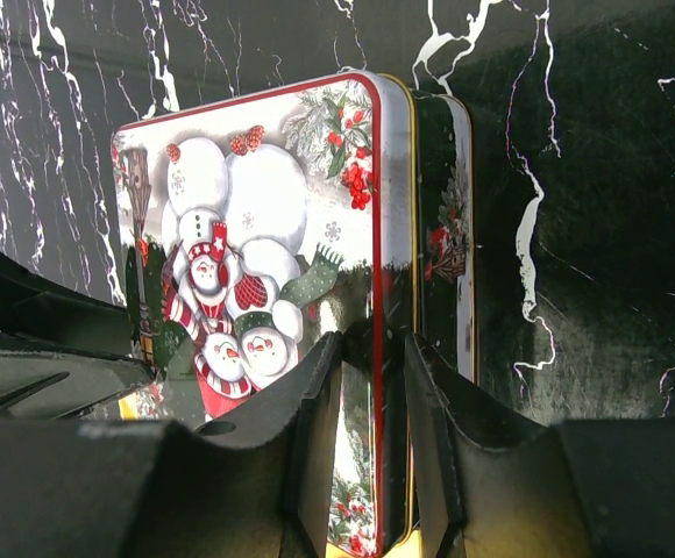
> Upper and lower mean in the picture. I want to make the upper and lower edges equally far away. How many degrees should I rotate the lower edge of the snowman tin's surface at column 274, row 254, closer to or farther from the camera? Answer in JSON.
{"turn": "closer", "degrees": 8}
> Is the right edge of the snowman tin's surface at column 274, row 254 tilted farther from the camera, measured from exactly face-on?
No.
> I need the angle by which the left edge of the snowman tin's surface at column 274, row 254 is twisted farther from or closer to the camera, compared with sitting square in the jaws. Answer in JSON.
{"direction": "farther", "degrees": 36}
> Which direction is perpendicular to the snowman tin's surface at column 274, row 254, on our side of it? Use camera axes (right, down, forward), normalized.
x=-0.66, y=0.13, z=-0.74
